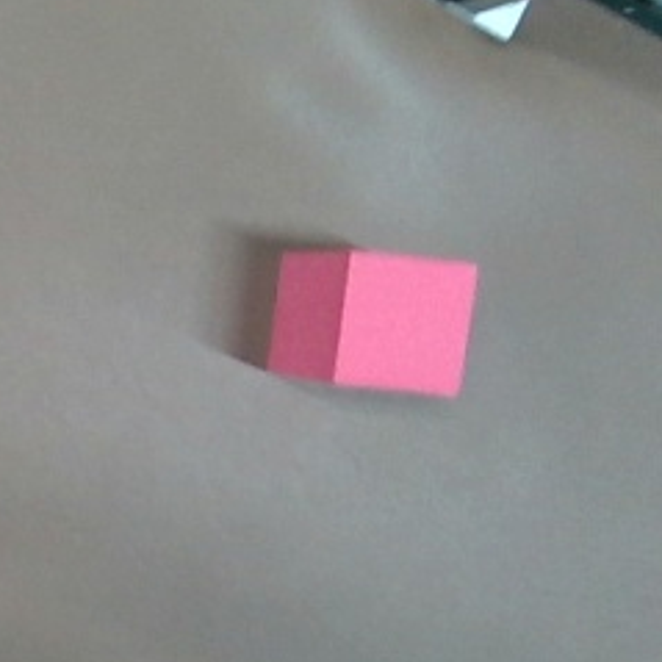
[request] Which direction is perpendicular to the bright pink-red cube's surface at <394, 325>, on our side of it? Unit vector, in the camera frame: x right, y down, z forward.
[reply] x=0.50, y=0.08, z=-0.86
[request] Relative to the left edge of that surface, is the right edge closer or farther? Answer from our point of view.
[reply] Farther
